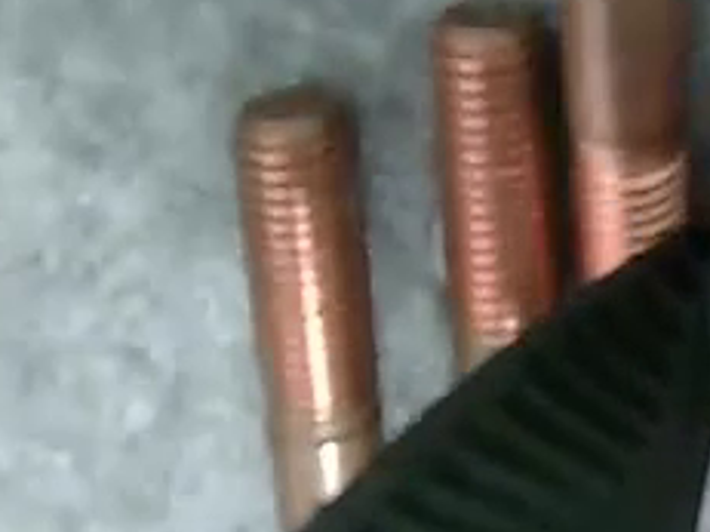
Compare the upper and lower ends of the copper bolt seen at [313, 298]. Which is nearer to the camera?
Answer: The upper end
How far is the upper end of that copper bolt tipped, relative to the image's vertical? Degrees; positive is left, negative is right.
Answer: 7
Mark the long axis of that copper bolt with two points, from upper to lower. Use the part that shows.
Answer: [288, 87] and [338, 519]
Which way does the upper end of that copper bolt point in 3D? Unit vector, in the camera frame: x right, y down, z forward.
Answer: (-0.12, -0.88, -0.45)
